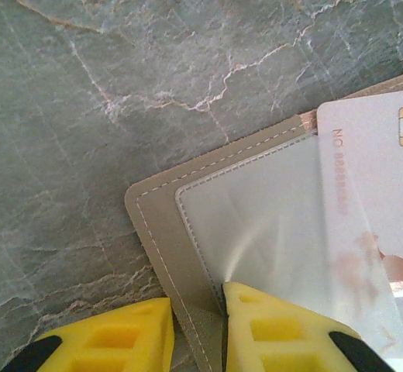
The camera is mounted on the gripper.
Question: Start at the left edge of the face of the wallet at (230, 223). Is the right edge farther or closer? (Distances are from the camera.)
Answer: farther

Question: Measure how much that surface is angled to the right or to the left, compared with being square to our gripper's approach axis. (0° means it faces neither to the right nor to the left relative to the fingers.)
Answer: 11 degrees right

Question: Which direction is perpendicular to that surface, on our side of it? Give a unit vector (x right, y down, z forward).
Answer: (0.19, 0.07, -0.98)

